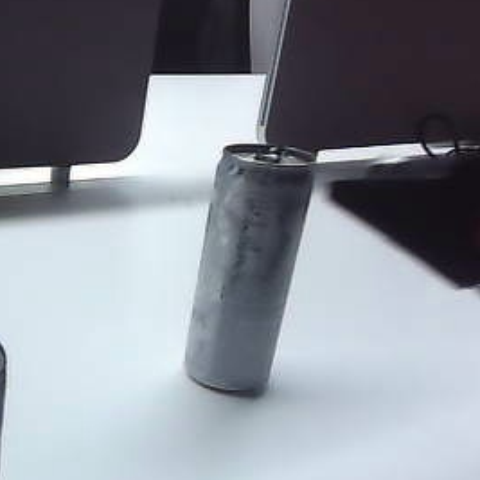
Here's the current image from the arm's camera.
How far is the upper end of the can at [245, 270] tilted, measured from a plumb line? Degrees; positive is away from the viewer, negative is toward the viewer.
-2
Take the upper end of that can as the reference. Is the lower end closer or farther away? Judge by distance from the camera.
farther away
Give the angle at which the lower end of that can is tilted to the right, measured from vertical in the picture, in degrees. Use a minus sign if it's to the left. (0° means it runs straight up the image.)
-12
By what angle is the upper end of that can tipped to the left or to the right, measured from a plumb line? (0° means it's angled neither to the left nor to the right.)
right by 1°
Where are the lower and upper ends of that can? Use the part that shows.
[219, 388] and [273, 145]
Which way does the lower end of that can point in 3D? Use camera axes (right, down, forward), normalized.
x=-0.18, y=0.93, z=0.33
